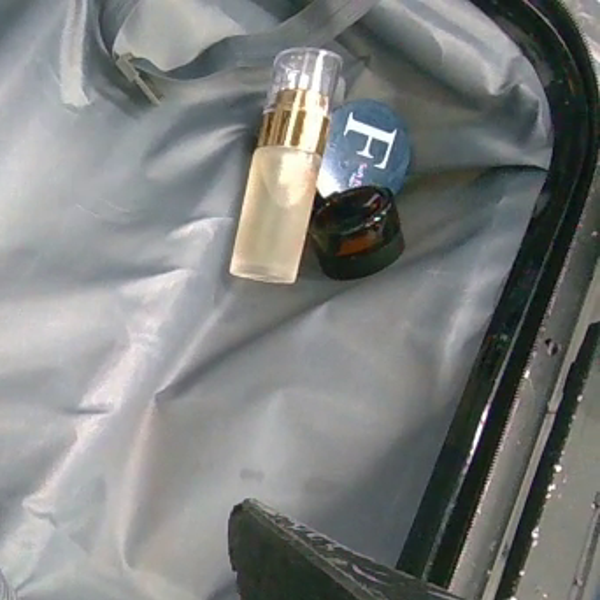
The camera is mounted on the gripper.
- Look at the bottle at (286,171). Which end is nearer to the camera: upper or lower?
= The lower end.
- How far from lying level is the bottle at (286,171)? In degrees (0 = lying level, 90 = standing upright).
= 22 deg.
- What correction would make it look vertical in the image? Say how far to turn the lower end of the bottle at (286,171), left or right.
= Turn it right by 13 deg.
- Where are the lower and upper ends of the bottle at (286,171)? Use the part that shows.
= (261,280) and (313,48)
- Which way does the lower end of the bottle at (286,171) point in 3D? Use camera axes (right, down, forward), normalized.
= (-0.20, 0.98, -0.07)
